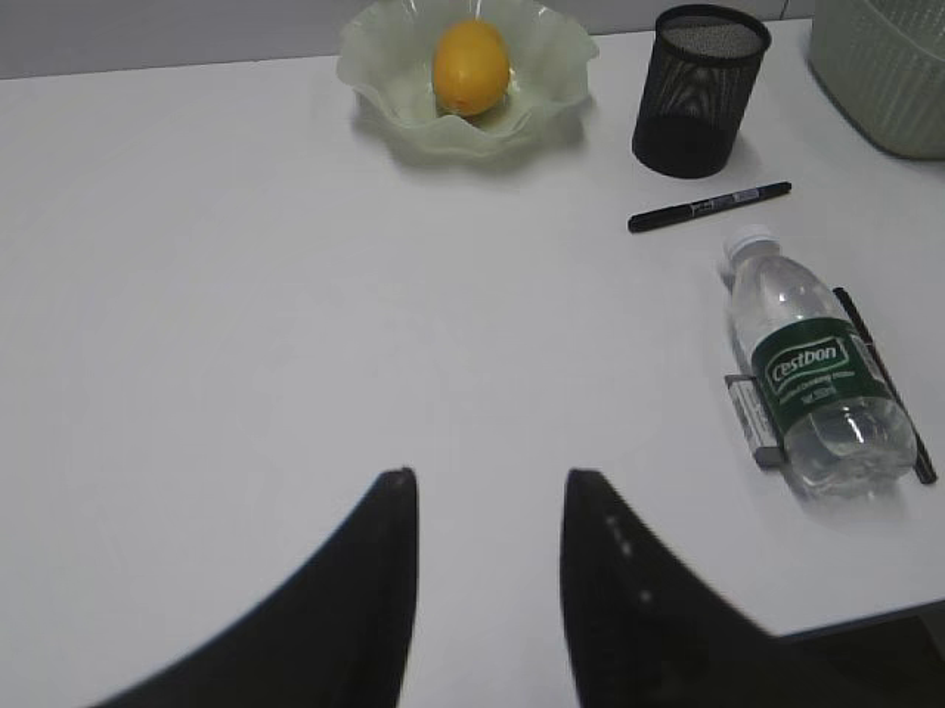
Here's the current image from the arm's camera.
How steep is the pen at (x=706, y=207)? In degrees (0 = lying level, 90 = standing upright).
1 degree
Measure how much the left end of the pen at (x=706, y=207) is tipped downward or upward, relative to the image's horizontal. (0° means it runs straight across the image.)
down by 14 degrees
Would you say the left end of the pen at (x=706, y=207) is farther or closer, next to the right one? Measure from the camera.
closer
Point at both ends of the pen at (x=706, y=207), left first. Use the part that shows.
(x=627, y=226) and (x=791, y=186)
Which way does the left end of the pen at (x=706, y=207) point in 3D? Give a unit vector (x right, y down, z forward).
(-0.94, 0.26, -0.23)
